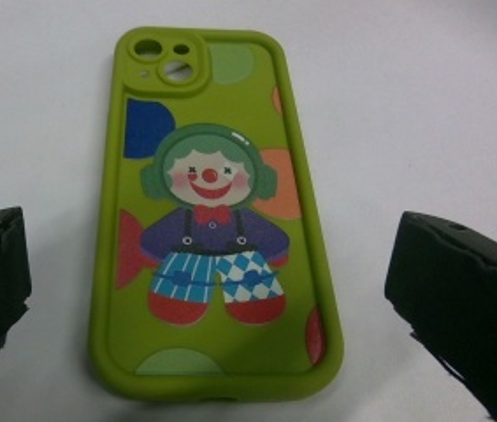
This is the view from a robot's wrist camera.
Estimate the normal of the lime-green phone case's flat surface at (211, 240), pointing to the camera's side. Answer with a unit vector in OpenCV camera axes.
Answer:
[0.22, -0.45, -0.86]
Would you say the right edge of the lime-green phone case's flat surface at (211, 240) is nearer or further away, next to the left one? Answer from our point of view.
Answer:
further away
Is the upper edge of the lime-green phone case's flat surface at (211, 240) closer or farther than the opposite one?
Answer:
farther
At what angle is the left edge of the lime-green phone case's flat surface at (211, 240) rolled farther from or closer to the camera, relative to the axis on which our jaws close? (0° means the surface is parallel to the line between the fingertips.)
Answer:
3 degrees closer to the camera
